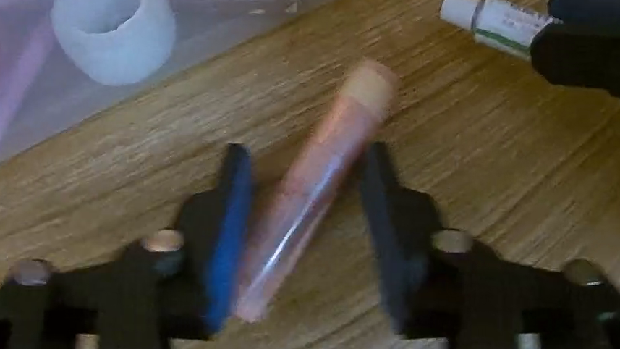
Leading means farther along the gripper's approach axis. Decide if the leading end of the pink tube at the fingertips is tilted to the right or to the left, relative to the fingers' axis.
right
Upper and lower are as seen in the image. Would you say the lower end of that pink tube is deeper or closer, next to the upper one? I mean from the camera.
closer
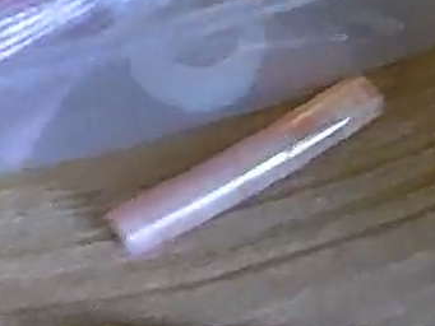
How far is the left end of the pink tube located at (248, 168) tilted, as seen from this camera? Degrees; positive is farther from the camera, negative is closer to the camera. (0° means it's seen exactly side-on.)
-12
